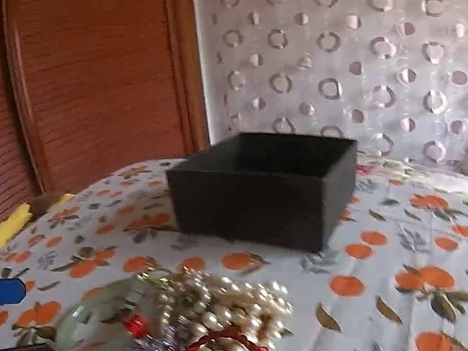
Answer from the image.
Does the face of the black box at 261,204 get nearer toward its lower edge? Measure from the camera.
no
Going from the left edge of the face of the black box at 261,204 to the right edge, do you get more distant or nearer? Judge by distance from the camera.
nearer
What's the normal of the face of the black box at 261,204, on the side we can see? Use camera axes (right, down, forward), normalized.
(-0.47, 0.35, -0.81)
